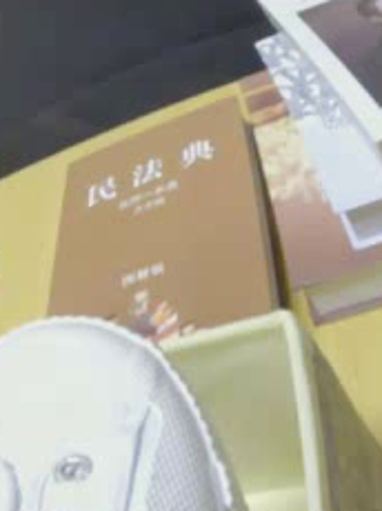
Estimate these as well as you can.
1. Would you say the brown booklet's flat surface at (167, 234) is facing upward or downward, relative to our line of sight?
Up
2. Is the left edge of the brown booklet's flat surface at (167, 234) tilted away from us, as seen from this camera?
Yes
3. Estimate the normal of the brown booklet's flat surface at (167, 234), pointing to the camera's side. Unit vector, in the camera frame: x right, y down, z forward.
(-0.48, -0.60, -0.64)
